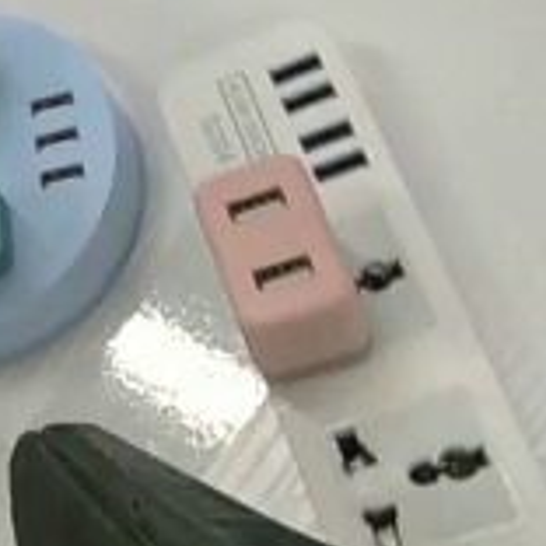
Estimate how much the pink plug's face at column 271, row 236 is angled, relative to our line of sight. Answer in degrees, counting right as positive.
-7
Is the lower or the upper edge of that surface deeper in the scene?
Upper.
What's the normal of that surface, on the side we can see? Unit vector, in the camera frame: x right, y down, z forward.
(-0.11, -0.36, -0.93)
